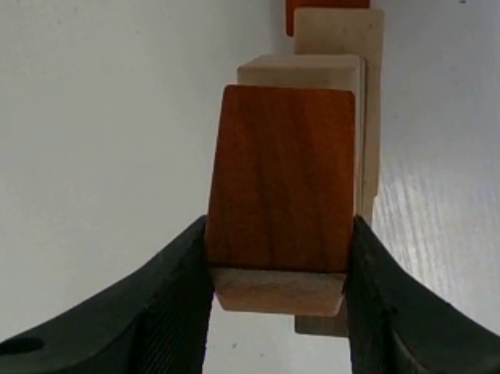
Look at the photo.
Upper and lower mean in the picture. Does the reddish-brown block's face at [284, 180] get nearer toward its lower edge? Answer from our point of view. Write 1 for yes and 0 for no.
1
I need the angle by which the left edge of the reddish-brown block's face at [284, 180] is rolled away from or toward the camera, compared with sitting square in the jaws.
Toward the camera by 2°
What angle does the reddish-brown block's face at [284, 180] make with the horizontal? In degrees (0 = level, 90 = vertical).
38°
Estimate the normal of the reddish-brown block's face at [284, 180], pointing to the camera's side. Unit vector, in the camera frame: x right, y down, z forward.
(-0.04, -0.32, -0.95)
